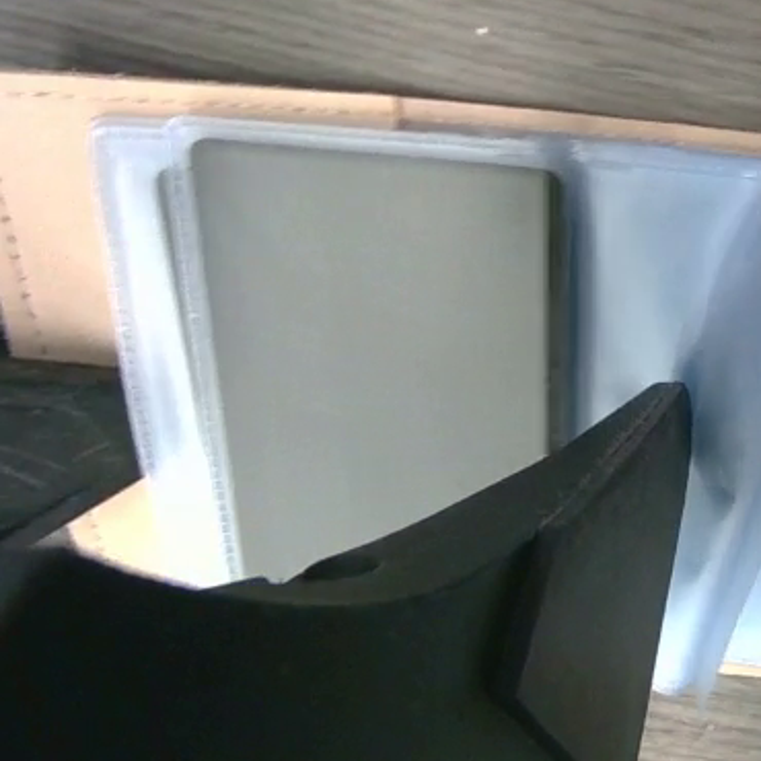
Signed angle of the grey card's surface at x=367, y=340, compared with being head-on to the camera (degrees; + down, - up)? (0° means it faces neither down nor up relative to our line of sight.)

21

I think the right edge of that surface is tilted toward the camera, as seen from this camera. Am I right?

Yes

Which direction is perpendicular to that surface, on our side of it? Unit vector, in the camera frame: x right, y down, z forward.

(-0.43, 0.36, -0.83)

